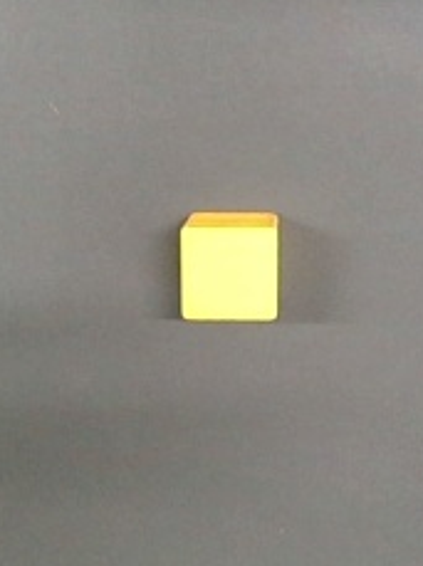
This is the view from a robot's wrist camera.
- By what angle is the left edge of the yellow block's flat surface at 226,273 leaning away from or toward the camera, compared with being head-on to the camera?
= 1 degree away
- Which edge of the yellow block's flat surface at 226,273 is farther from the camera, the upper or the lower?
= Lower
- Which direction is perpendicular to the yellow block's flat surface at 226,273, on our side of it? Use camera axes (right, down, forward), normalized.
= x=-0.02, y=0.20, z=-0.98
